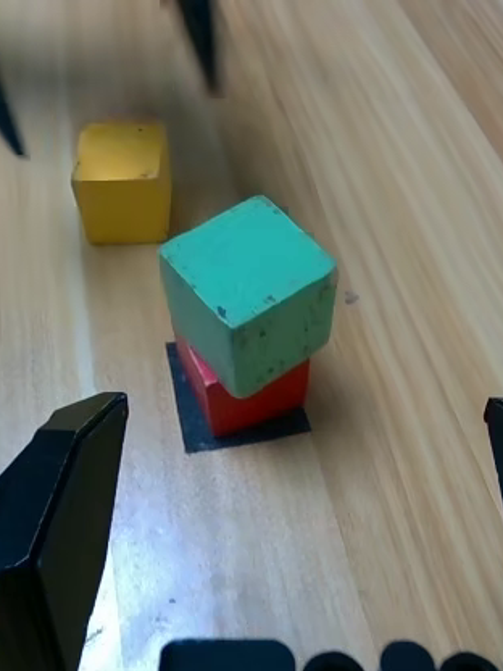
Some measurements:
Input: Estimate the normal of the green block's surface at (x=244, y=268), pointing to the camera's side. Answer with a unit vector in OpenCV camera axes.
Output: (-0.07, -0.61, -0.79)
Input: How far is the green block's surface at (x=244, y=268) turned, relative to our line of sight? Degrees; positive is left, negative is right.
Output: 7
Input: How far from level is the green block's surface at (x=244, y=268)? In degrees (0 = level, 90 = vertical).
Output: 2 degrees
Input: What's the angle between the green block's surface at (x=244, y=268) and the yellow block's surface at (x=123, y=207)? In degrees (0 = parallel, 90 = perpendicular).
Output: 86 degrees
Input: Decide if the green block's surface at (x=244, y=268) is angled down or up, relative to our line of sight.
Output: up
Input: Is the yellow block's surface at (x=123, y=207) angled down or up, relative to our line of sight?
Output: down
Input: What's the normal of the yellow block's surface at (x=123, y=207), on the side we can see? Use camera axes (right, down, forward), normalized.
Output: (0.09, 0.74, -0.67)
